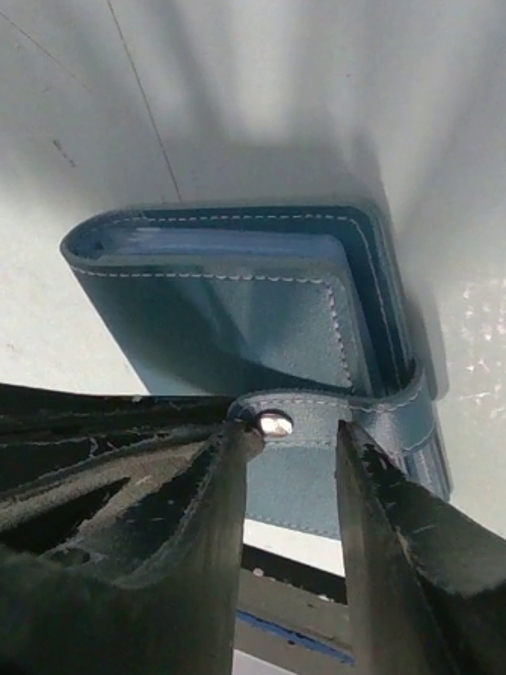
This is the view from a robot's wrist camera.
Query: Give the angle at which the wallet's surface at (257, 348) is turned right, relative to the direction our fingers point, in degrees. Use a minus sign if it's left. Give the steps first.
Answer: Normal (right, down, forward): [-0.41, 0.66, -0.64]
Fingers: [0.04, -0.75, 0.66]
Result: -21
